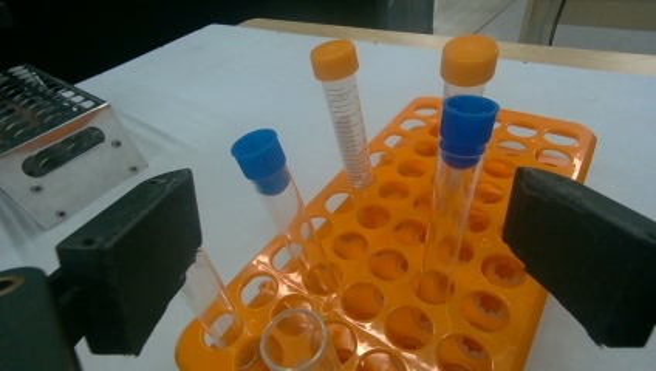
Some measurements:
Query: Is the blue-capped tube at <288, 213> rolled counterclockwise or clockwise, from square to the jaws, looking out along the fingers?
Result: counterclockwise
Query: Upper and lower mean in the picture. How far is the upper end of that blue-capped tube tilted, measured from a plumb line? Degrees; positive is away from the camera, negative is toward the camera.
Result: -2
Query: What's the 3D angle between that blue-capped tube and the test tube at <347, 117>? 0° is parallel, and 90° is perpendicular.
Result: 0 degrees
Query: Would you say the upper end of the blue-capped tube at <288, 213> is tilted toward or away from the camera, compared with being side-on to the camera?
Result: toward
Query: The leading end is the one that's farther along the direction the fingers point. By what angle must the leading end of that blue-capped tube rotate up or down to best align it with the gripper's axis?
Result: turn it 62 degrees up
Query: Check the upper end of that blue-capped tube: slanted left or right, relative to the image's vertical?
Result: left
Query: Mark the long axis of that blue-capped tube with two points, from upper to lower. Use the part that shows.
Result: <249, 133> and <327, 295>
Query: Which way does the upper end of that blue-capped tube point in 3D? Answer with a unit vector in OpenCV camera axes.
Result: (-0.21, -0.67, -0.71)
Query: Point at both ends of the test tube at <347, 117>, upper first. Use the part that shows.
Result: <330, 41> and <362, 188>
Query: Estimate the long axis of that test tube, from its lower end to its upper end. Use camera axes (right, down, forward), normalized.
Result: (-0.21, -0.68, -0.70)
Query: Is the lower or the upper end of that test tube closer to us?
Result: upper
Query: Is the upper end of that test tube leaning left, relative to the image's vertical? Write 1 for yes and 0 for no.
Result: 1
